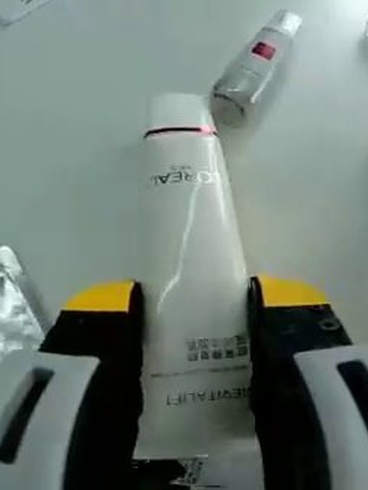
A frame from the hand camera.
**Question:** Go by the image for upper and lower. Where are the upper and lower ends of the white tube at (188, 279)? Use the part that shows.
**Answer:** (178, 94) and (199, 457)

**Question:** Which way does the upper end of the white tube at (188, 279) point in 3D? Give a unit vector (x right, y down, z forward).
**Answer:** (-0.05, -0.93, 0.35)

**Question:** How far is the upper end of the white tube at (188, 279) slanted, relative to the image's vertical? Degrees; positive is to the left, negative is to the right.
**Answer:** 3

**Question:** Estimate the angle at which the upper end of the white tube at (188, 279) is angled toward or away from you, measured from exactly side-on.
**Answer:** 21 deg away

